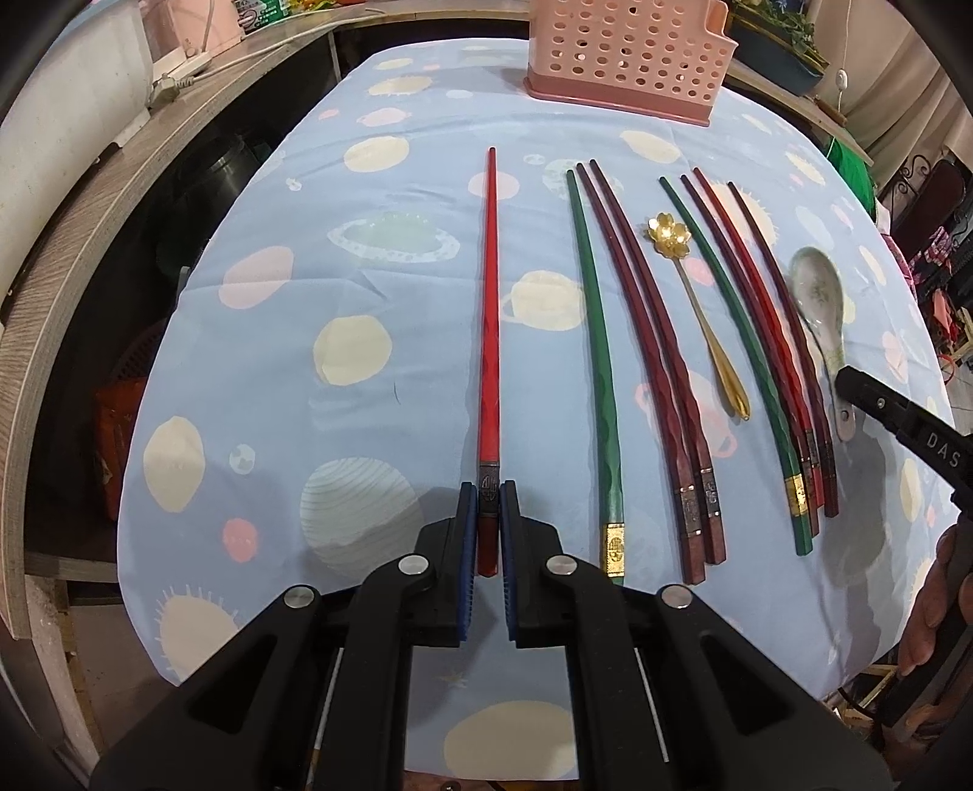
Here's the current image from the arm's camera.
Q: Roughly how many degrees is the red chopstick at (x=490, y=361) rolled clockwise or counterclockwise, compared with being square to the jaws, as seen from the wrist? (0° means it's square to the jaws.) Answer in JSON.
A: {"direction": "clockwise", "degrees": 1}
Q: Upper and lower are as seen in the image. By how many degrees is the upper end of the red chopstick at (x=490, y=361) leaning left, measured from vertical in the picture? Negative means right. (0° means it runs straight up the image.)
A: -1
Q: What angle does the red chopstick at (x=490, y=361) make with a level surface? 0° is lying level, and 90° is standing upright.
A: 2 deg.
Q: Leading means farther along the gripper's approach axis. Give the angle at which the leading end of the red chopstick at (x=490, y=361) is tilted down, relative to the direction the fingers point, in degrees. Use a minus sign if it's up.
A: -51
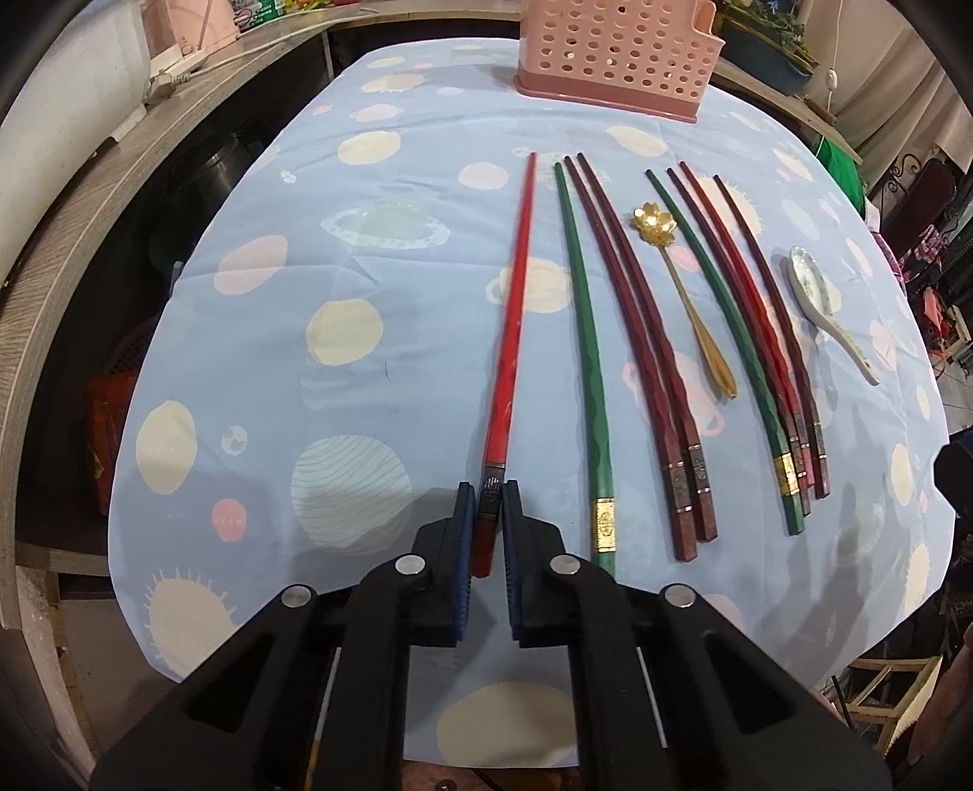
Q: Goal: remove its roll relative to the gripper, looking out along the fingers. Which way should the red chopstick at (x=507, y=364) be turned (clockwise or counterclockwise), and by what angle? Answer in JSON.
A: {"turn": "counterclockwise", "degrees": 10}
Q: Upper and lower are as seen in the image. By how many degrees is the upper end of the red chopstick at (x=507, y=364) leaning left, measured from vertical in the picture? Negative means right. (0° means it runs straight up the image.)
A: -7
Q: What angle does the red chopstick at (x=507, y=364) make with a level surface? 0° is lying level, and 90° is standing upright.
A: 1 deg.
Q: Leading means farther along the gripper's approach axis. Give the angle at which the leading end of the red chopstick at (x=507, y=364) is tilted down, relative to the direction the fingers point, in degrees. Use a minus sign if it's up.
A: -52
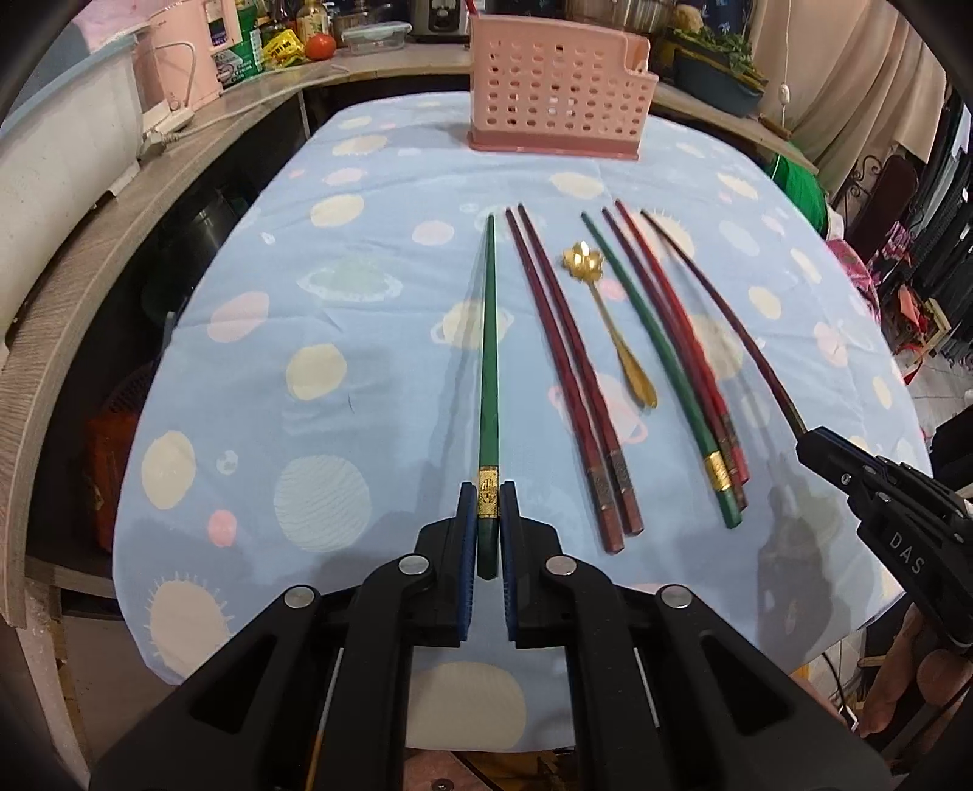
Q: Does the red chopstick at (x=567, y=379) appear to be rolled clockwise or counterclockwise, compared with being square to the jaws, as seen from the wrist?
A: Counterclockwise.
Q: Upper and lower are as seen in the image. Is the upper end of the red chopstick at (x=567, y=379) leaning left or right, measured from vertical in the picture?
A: Left.
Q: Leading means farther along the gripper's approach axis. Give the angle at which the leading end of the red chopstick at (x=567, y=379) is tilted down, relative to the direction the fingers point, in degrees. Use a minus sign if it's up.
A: -46
